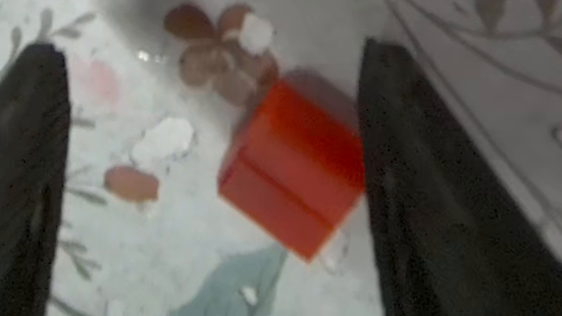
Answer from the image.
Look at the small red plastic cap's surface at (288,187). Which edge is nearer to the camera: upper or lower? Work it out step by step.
Normal (right, down, forward): x=-0.13, y=0.63, z=-0.76
Result: upper
